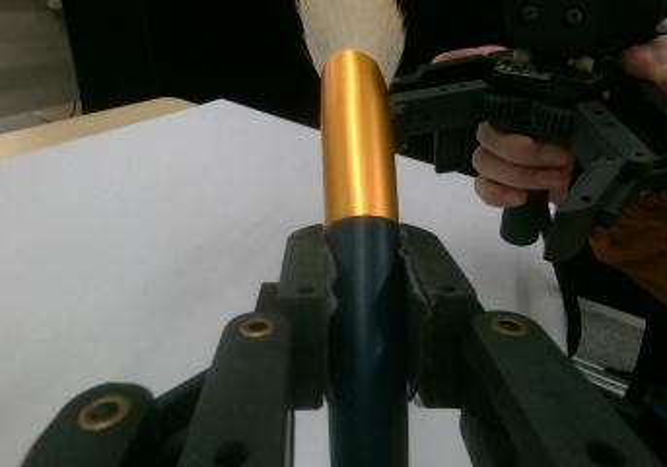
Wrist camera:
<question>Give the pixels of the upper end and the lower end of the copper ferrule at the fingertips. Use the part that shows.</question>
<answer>(350, 51) and (367, 223)</answer>
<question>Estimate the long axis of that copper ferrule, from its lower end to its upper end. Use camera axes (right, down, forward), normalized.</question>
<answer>(-0.06, -0.93, 0.37)</answer>
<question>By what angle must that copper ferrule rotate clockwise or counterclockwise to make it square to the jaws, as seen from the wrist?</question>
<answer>turn it 4 degrees CW</answer>
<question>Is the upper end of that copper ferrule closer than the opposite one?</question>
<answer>no</answer>
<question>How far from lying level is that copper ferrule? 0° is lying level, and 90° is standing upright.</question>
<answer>35 degrees</answer>
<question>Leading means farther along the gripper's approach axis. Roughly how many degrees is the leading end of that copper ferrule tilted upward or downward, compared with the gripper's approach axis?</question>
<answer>51 degrees up</answer>
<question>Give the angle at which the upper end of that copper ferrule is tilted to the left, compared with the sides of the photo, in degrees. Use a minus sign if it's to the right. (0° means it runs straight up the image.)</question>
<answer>6</answer>
